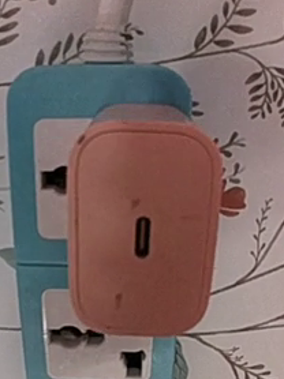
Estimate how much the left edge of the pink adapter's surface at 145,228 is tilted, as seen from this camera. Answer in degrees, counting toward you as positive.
-1
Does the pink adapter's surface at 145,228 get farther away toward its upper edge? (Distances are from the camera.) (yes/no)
No.
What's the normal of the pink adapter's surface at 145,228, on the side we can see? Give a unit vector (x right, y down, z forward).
x=-0.01, y=0.25, z=-0.97
